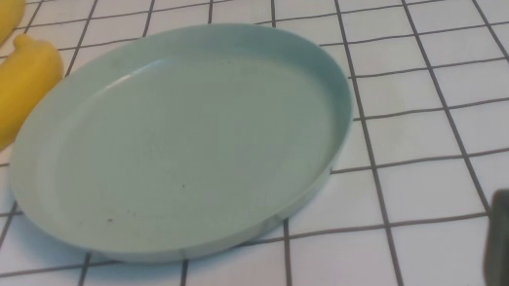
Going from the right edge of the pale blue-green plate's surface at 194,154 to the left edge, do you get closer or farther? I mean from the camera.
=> Farther.
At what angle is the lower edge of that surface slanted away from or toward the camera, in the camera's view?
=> Toward by 47°.
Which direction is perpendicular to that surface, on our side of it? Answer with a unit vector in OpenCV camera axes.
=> (-0.17, -0.72, -0.67)
